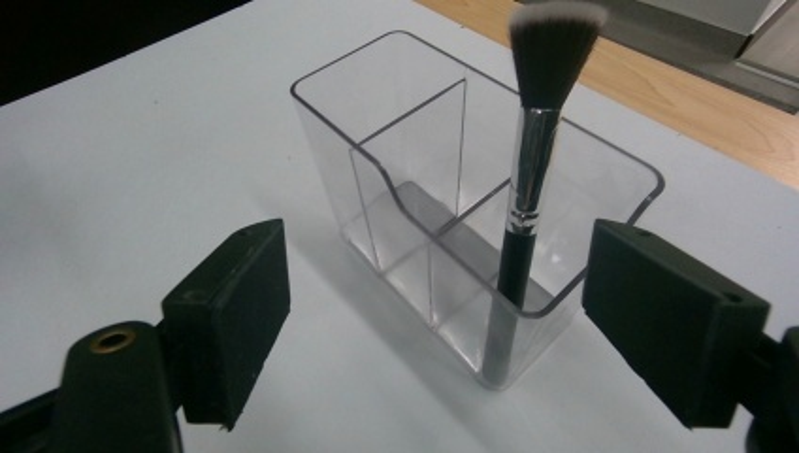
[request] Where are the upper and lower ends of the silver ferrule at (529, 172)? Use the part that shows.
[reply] (540, 108) and (518, 233)
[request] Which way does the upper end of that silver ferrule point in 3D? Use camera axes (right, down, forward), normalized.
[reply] (0.02, -0.88, -0.48)
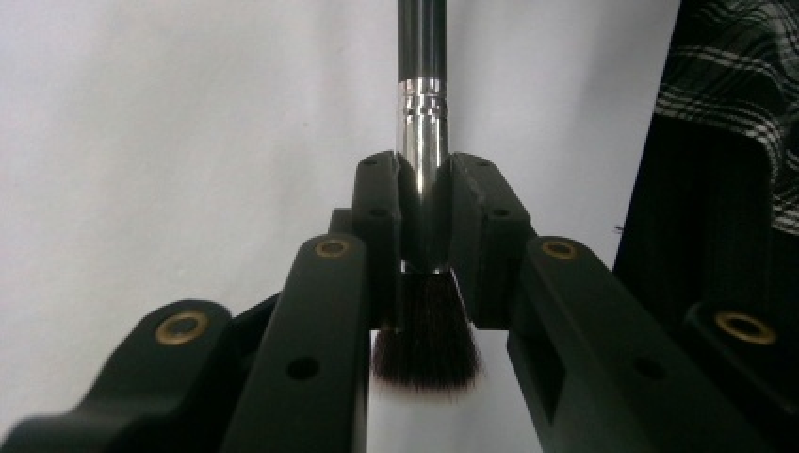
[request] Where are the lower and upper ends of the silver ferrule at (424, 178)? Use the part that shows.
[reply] (426, 272) and (422, 78)
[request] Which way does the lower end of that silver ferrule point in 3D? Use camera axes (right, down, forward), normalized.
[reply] (0.03, 1.00, 0.08)
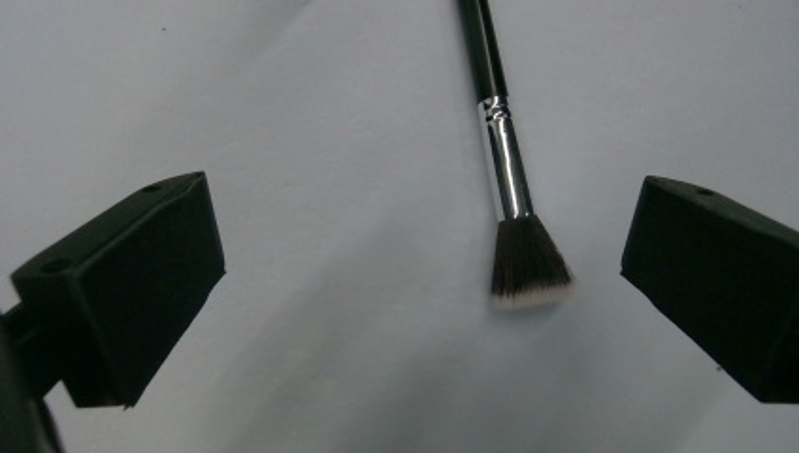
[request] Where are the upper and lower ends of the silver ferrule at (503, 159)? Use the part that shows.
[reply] (489, 98) and (516, 218)
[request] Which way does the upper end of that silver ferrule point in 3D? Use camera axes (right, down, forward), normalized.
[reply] (-0.15, -0.96, 0.22)
